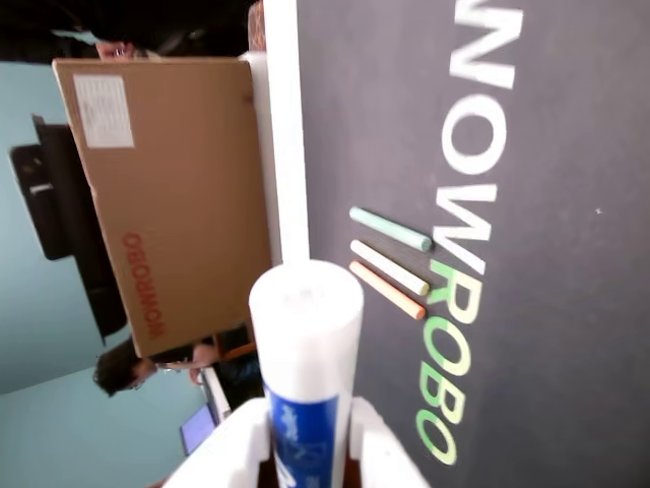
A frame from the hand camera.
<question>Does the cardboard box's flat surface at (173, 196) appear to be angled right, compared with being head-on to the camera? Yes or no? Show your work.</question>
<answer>Normal (right, down, forward): (0.50, 0.32, -0.80)
Result: Yes</answer>
